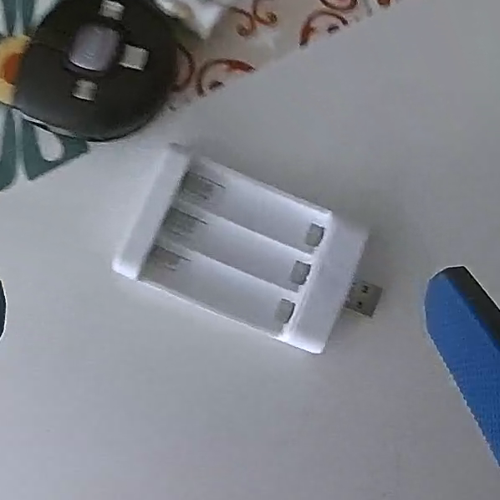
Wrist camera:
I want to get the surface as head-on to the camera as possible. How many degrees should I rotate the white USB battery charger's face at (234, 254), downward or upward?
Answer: turn it down by 3°
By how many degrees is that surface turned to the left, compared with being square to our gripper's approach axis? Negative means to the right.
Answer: -5
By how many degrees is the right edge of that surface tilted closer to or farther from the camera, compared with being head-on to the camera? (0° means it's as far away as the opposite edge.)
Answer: farther by 7°
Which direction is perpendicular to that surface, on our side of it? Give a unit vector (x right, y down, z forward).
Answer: x=0.16, y=-0.06, z=-0.99
